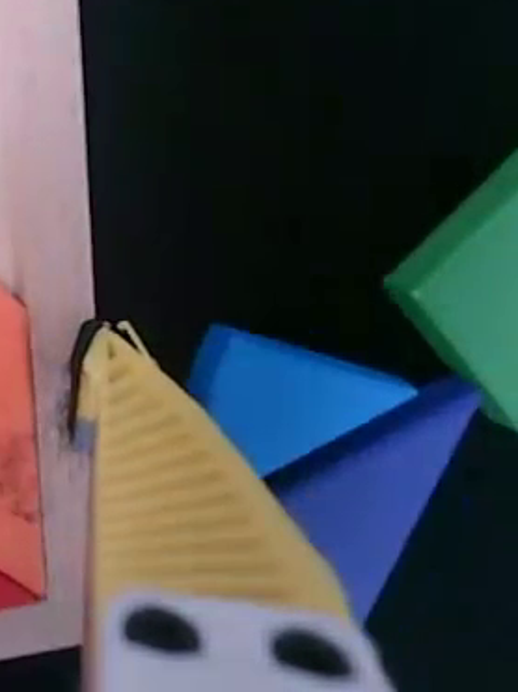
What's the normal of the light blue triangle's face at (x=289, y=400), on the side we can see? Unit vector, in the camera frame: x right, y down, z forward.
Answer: [0.45, 0.34, -0.82]
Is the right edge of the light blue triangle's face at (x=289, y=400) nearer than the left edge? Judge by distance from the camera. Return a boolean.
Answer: false
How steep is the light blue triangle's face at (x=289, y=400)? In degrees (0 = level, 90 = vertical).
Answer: 2 deg
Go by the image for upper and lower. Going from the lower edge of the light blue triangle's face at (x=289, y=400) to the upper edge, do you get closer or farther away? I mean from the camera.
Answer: closer
